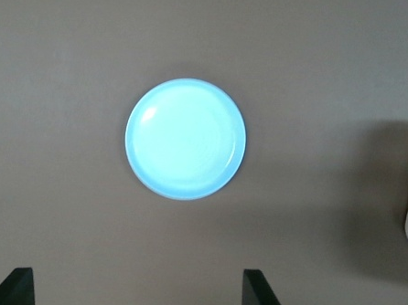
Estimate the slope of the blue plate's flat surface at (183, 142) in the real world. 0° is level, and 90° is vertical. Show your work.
Normal (right, down, forward): (0.07, 0.07, -1.00)
Up: (0.08, 0.07, -0.99)
Result: 1°
